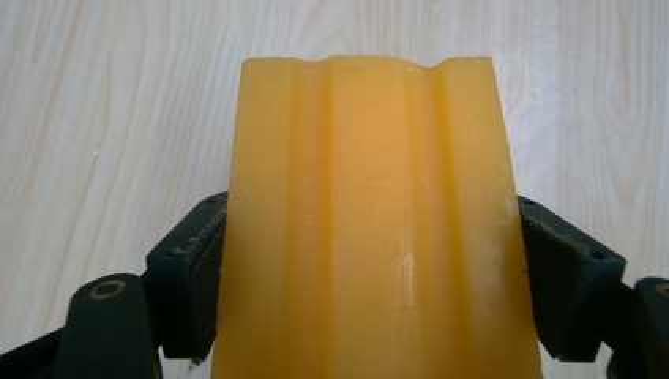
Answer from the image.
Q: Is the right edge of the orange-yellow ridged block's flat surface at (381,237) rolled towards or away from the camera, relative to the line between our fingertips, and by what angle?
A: towards by 1°
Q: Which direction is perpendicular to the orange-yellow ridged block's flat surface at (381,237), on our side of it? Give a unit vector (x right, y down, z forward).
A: (-0.01, -0.22, -0.97)
